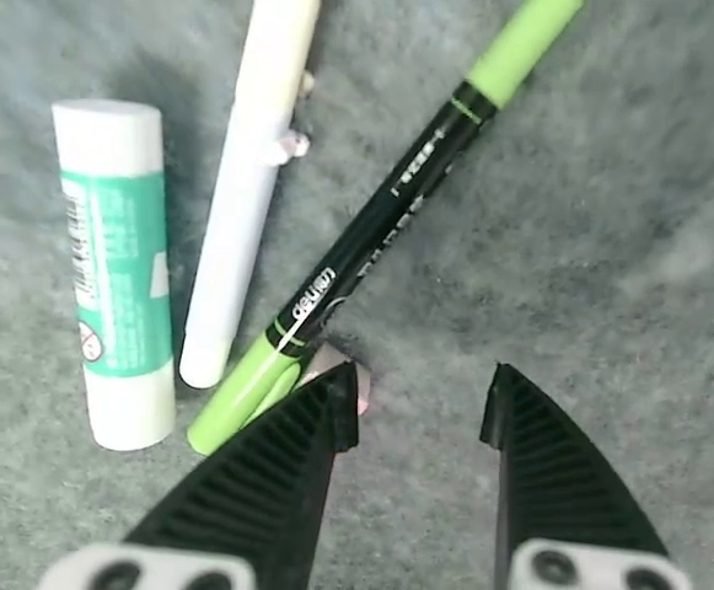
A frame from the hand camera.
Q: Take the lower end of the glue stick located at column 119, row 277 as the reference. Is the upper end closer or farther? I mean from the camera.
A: Closer.
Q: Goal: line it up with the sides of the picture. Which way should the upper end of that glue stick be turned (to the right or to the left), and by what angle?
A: Turn it 4 degrees to the right.
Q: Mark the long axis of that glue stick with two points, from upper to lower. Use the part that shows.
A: column 107, row 99 and column 132, row 450
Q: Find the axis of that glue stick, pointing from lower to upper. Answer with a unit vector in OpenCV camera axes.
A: (0.09, -0.92, -0.39)
